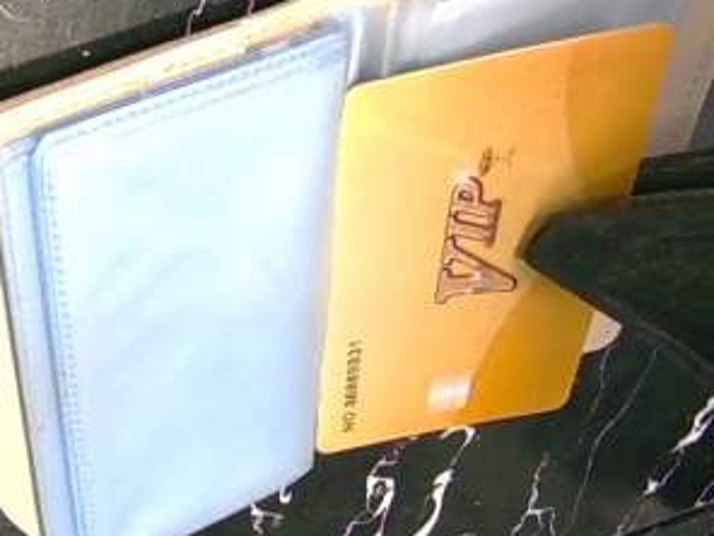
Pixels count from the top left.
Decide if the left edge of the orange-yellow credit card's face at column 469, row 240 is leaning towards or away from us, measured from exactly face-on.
towards us
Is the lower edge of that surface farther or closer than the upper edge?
farther
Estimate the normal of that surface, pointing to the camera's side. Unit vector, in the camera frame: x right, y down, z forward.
[0.44, 0.53, -0.73]
